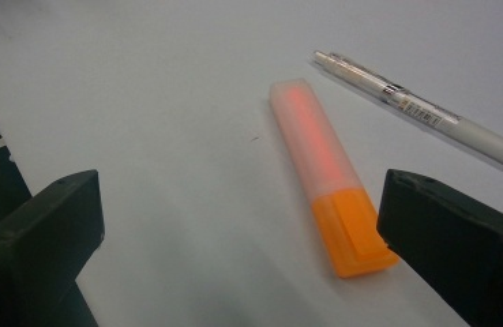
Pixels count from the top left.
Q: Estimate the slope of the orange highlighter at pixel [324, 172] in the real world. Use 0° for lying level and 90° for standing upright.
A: 2 degrees
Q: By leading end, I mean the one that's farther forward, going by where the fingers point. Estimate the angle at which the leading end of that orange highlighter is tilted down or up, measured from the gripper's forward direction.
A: up by 38 degrees
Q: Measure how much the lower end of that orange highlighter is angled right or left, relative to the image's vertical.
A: right by 23 degrees
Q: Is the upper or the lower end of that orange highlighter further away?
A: the upper end
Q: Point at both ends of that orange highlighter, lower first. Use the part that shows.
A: [367, 274] and [285, 80]
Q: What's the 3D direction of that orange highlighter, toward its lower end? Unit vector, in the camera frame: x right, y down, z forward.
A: x=0.22, y=0.82, z=-0.53
